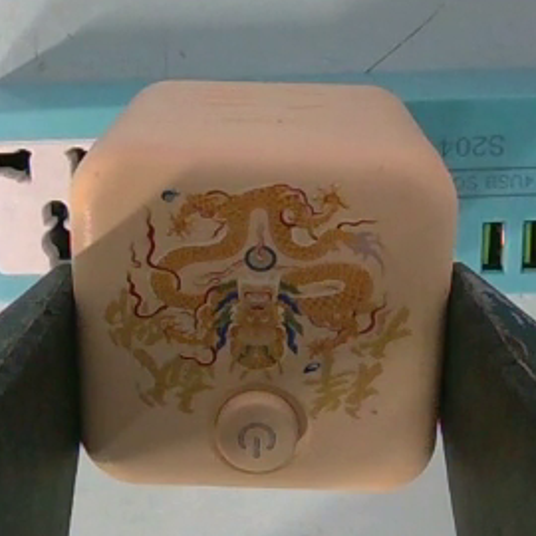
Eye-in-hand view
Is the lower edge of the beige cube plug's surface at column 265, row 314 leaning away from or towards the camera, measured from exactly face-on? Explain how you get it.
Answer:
Normal (right, down, forward): x=0.01, y=0.34, z=-0.94
Result: away
